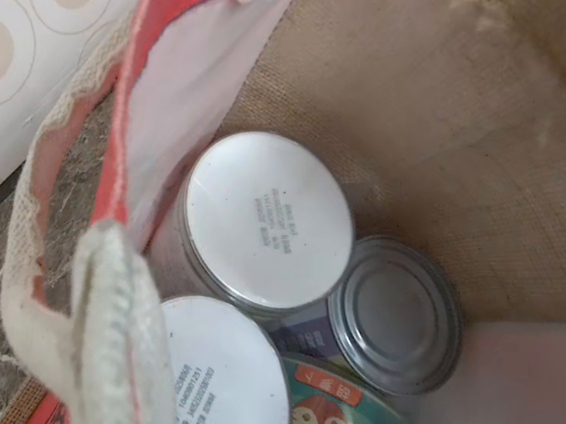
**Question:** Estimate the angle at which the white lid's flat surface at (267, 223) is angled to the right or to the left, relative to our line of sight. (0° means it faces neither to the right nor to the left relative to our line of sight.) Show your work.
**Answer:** Normal (right, down, forward): [0.33, -0.37, -0.87]
Result: Right by 19°.

